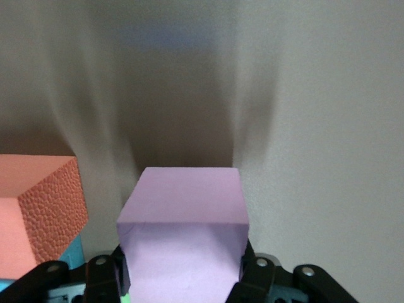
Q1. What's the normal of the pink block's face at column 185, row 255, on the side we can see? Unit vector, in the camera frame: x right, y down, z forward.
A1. x=-0.01, y=0.37, z=-0.93

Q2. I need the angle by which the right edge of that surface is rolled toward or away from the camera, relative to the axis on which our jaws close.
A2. 0 degrees

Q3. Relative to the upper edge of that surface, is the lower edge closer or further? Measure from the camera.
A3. further

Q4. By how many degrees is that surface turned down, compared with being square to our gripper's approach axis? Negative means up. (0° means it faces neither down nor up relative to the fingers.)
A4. 18

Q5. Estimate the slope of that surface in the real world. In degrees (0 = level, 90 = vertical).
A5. 2 degrees

